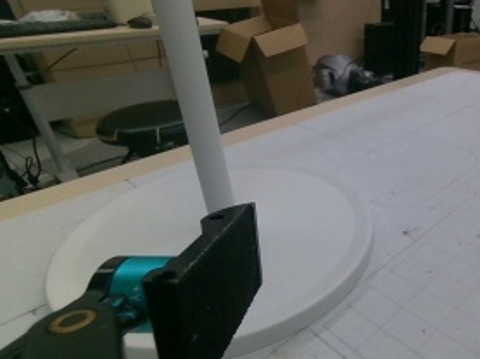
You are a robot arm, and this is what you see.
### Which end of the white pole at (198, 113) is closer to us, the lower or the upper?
Upper.

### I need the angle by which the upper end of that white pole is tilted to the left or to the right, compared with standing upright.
0 deg.

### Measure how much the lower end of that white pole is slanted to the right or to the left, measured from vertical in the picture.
Right by 14 deg.

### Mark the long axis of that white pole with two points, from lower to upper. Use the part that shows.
(222, 210) and (171, 0)

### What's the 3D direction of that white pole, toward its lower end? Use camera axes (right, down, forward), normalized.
(0.17, 0.89, 0.42)

